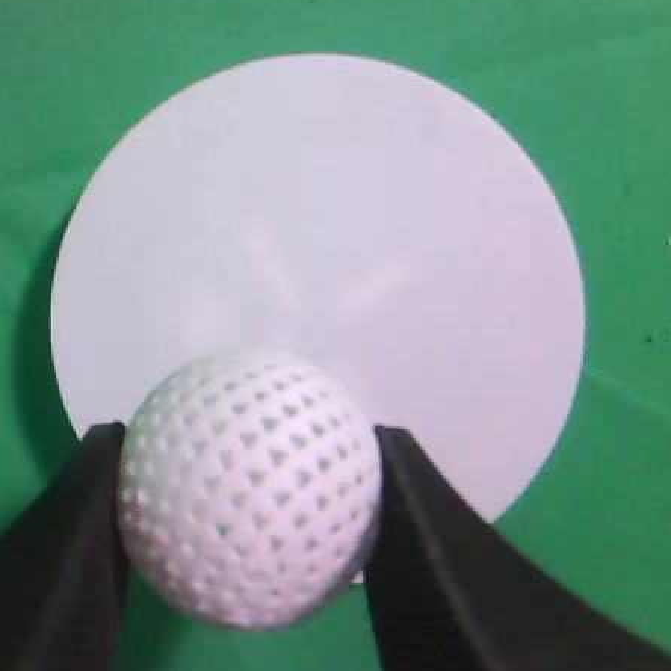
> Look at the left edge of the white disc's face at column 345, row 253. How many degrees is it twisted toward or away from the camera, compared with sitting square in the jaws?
6 deg away
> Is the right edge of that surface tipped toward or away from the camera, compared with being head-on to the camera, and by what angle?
2 deg away
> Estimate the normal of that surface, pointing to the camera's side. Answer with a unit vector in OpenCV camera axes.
x=0.01, y=0.14, z=-0.99
